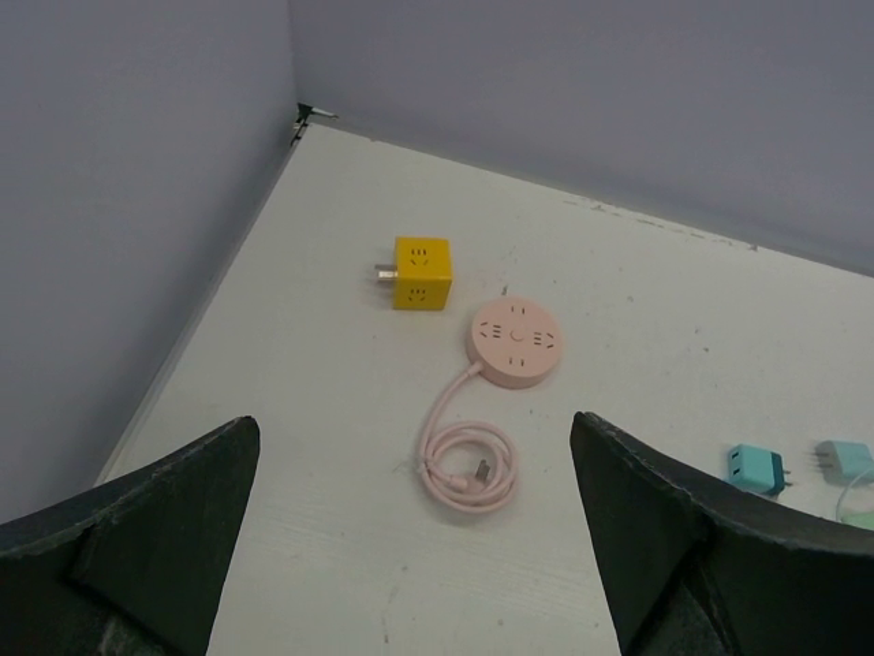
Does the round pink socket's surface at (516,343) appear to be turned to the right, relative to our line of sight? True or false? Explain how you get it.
Normal (right, down, forward): (0.12, -0.51, -0.85)
Result: True.

